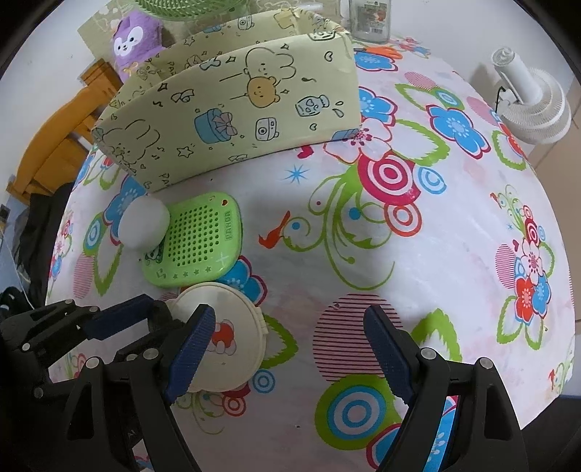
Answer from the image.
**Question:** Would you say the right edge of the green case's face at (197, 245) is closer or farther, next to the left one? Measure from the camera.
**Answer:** closer

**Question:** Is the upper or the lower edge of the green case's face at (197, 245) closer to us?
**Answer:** lower

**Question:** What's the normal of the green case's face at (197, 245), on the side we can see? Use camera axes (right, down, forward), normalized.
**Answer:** (-0.16, -0.40, -0.90)

